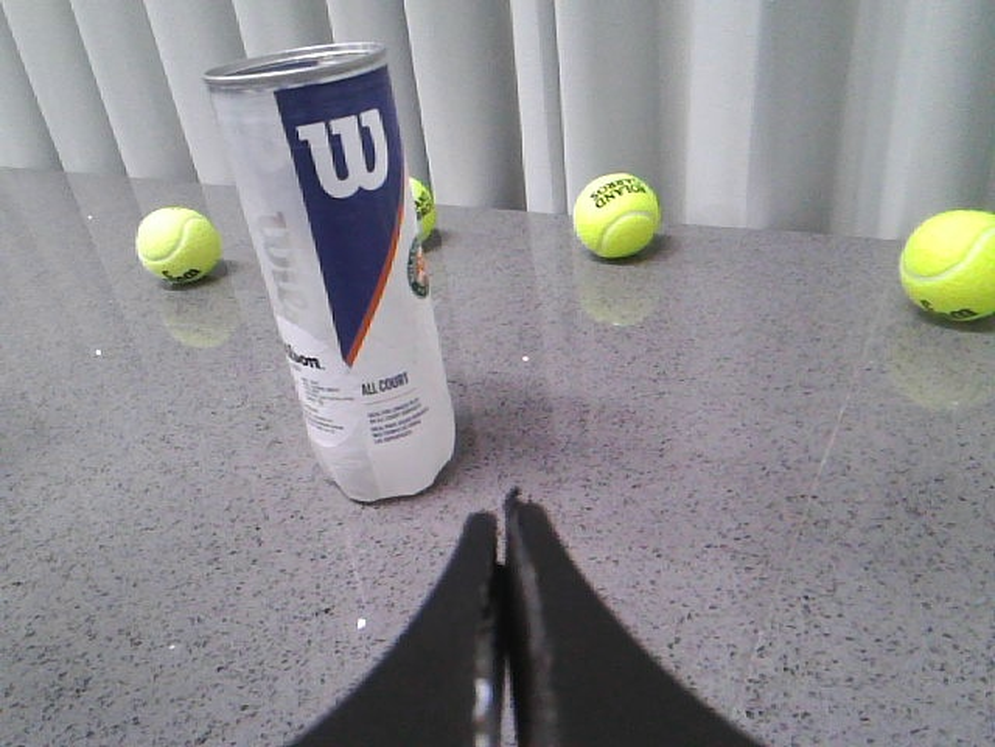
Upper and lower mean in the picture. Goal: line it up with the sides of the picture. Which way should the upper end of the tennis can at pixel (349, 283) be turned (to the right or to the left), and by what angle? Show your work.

Ends: upper (297, 49); lower (396, 498)
Result: turn it right by 12°

